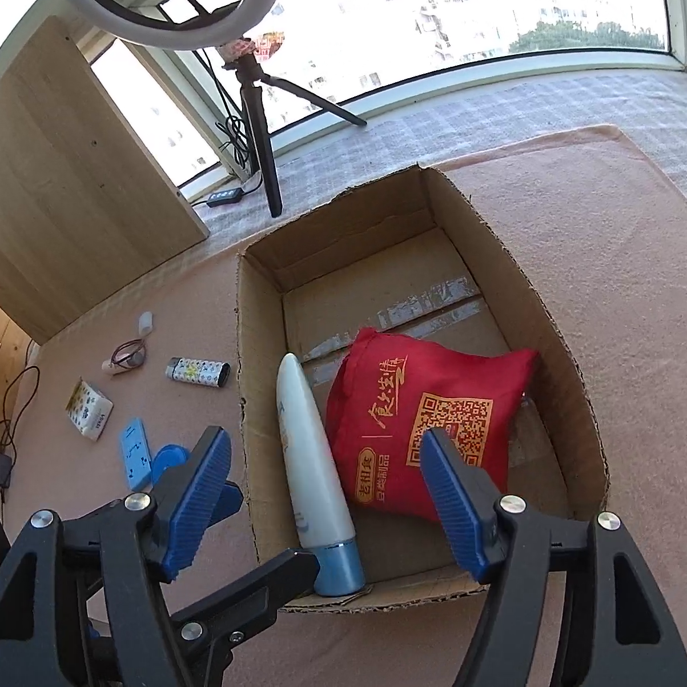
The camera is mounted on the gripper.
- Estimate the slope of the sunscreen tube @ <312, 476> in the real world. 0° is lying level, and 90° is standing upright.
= 7°
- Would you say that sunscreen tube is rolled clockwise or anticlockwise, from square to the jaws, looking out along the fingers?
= anticlockwise
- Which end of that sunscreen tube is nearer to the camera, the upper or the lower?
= lower
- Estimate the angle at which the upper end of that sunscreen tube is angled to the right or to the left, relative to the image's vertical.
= 14° left
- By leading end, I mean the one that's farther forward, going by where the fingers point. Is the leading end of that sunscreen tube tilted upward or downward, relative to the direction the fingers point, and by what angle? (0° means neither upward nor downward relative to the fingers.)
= 46° up
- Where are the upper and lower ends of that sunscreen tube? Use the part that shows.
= <284, 354> and <344, 595>
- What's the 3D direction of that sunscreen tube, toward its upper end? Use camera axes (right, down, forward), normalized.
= [-0.27, -0.85, 0.46]
